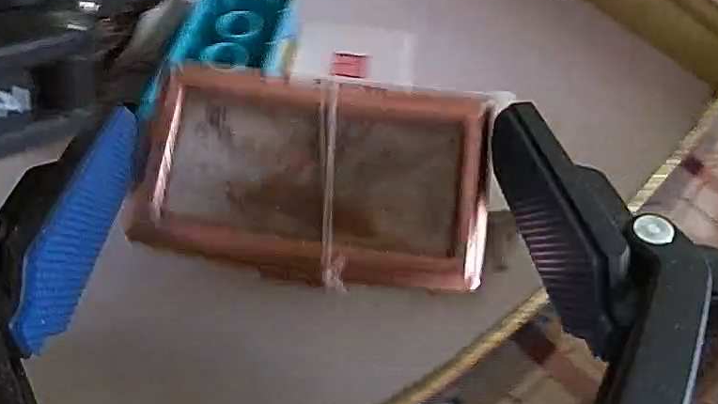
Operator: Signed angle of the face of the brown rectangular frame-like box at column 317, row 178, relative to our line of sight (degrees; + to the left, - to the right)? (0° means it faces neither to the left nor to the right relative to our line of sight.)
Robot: 4
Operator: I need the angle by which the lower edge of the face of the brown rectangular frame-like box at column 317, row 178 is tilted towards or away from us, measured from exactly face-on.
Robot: 10° towards
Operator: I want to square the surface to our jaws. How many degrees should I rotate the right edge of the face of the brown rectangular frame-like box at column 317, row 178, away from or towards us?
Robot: turn it 4° away from us
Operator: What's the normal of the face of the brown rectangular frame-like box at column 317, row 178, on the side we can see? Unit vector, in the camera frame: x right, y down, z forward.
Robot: [0.00, -0.14, -0.99]
